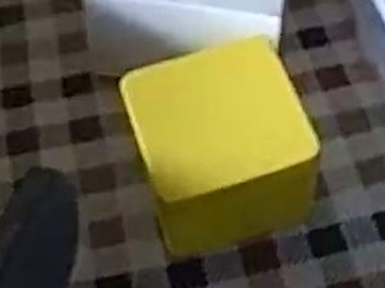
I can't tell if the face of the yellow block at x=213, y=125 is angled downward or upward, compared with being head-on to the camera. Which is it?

up

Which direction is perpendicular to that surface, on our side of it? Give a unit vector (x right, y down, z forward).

x=-0.05, y=-0.48, z=-0.88

